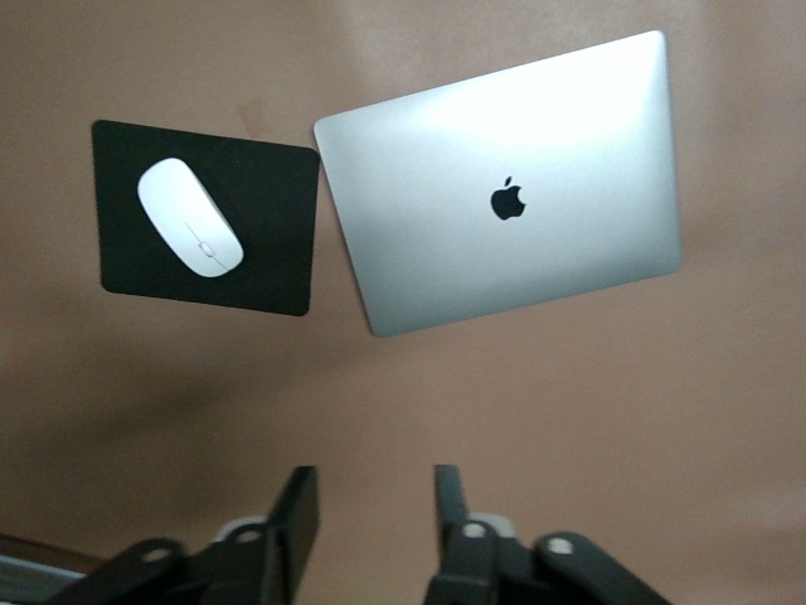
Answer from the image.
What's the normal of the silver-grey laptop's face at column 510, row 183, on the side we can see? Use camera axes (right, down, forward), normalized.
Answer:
x=-0.01, y=0.31, z=-0.95
